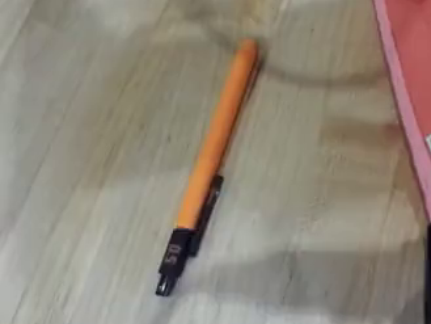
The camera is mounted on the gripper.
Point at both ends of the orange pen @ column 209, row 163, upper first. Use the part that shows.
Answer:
column 250, row 39 and column 165, row 296
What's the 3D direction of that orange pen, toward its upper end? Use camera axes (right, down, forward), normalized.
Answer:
[0.28, -0.93, 0.23]
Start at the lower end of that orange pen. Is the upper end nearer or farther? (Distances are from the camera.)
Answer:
Farther.
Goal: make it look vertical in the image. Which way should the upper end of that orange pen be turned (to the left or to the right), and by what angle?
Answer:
Turn it 18° left.
